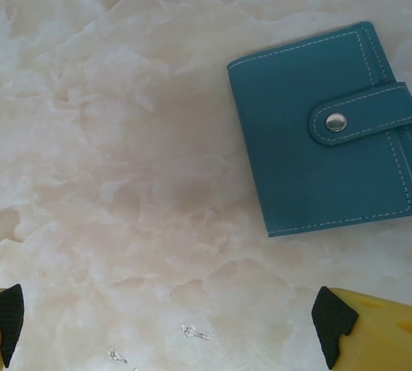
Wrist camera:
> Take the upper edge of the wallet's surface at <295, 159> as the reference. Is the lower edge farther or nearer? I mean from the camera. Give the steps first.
Normal (right, down, forward): x=-0.17, y=-0.16, z=-0.97
Result: nearer
